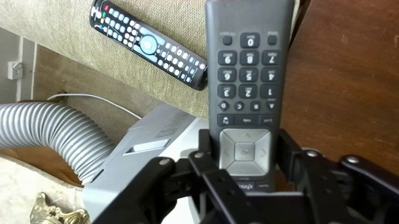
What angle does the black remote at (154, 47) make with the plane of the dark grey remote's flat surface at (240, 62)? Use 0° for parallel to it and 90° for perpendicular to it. 2°.
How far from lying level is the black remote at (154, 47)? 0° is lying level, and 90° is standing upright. 6°.
